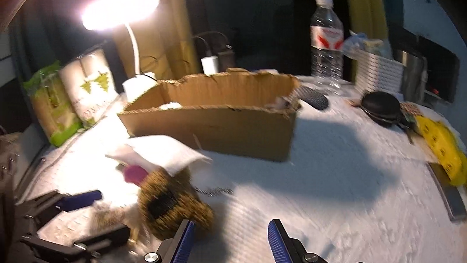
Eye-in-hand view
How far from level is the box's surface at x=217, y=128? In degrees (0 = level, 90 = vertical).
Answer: 82 degrees.
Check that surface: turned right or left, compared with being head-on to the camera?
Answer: Left.
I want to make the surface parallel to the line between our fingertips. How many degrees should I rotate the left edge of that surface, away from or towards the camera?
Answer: Turn it 18 degrees towards the camera.
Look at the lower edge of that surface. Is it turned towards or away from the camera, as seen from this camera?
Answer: Away from the camera.
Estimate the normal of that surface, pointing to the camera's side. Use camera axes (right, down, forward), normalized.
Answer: [-0.31, 0.65, -0.69]
